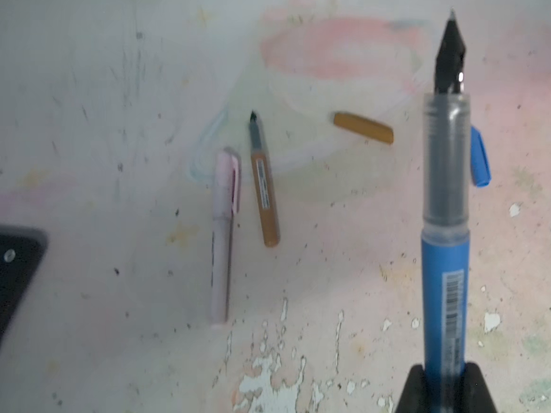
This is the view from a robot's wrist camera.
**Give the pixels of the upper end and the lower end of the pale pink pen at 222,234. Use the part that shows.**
228,148 and 217,324

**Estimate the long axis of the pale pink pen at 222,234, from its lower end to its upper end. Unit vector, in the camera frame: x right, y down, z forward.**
[0.02, -0.98, 0.22]

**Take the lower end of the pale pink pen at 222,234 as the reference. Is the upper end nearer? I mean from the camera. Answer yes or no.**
No.

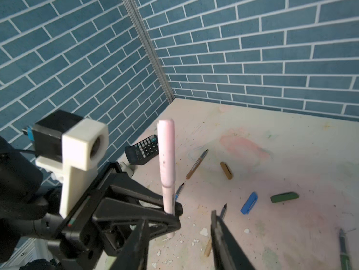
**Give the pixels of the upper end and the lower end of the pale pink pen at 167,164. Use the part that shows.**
165,119 and 169,214

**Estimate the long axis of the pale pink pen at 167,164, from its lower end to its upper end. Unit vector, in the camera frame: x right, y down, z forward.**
[0.01, -0.86, -0.51]

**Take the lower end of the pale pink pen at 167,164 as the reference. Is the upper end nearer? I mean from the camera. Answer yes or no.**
Yes.

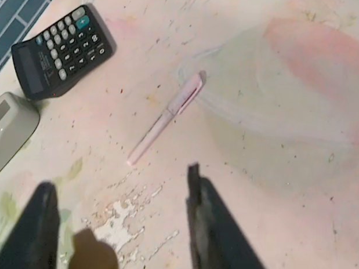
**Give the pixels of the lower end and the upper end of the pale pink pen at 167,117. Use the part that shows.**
127,163 and 205,72

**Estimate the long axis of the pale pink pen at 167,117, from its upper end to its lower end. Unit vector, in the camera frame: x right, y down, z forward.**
[-0.69, 0.72, 0.01]

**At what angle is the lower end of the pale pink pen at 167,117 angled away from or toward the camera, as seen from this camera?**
0°.

